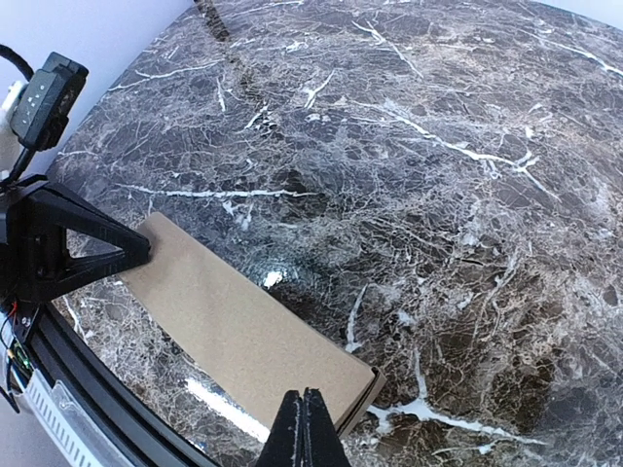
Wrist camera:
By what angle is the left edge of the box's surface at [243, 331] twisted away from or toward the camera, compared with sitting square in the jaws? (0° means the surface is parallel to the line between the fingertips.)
Away from the camera by 13°
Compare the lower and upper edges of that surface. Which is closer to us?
The lower edge
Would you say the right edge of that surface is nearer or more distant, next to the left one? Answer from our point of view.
Nearer
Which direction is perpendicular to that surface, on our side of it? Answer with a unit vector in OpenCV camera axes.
[-0.22, -0.51, -0.83]
